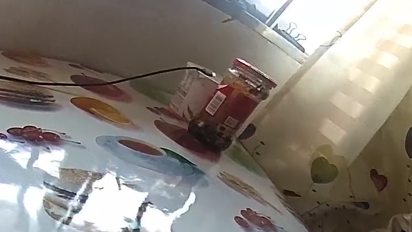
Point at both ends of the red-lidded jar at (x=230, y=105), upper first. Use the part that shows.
(x=257, y=68) and (x=204, y=143)

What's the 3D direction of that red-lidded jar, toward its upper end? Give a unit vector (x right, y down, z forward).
x=0.51, y=-0.84, z=-0.20

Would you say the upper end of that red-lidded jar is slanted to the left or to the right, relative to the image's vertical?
Right.

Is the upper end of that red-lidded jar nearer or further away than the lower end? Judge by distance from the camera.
Nearer.

